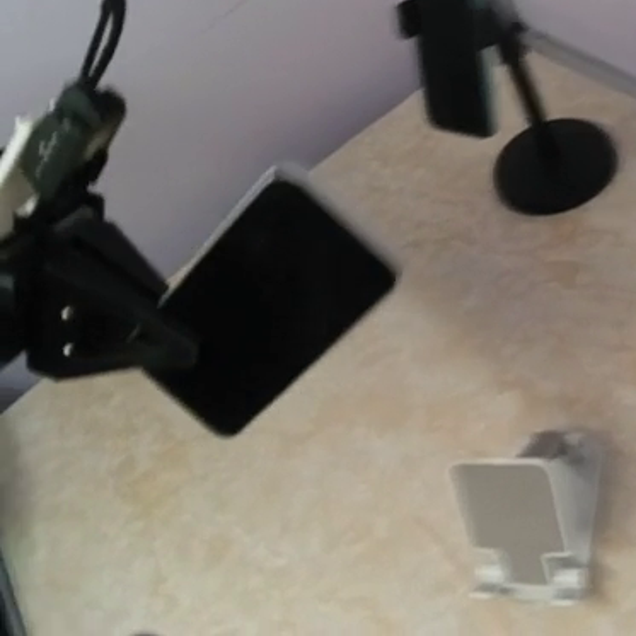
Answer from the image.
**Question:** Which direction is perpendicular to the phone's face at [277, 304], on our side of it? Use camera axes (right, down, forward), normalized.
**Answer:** (-0.34, 0.51, -0.79)

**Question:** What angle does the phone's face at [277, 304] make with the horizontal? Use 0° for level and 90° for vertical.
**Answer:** 69°

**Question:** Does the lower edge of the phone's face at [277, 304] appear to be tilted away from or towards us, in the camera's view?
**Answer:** away

